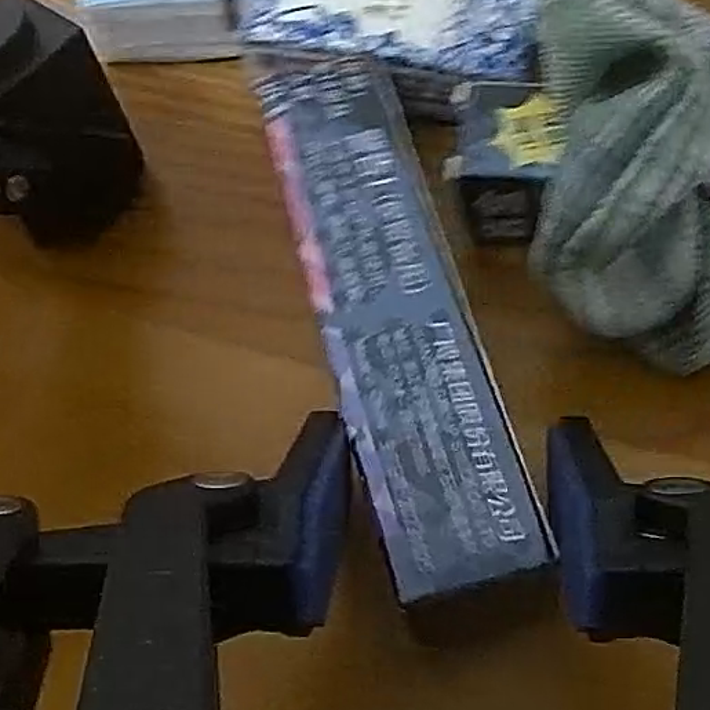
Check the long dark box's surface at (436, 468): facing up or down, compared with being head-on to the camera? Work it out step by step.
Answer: Normal (right, down, forward): x=-0.17, y=-0.48, z=-0.86
Result: Up
